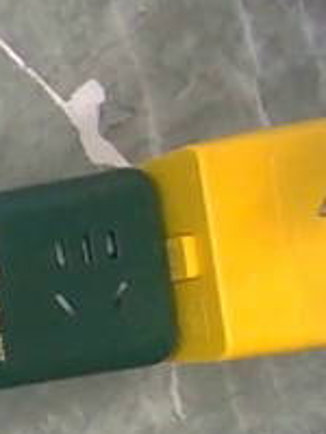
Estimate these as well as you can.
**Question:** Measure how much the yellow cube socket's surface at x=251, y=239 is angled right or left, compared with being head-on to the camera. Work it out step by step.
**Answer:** Normal (right, down, forward): (0.48, -0.15, -0.87)
Result: 32° right

